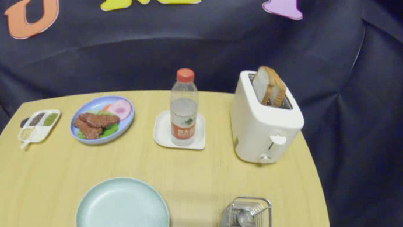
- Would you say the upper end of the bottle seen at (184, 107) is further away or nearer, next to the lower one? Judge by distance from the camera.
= Nearer.
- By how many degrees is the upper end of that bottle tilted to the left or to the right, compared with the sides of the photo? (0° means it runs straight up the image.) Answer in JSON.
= {"direction": "right", "degrees": 2}
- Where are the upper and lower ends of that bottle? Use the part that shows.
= (185, 68) and (182, 146)
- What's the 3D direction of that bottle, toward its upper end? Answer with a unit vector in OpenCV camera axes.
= (0.09, -0.77, -0.63)
